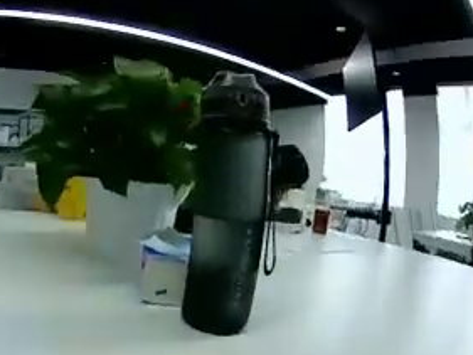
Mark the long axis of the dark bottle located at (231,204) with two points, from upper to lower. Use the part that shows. (233,73) and (212,334)
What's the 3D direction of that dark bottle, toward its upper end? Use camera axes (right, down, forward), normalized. (0.07, -1.00, 0.04)
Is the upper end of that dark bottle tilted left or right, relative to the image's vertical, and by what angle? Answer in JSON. {"direction": "right", "degrees": 4}
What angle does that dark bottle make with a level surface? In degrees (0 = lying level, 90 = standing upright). 89 degrees
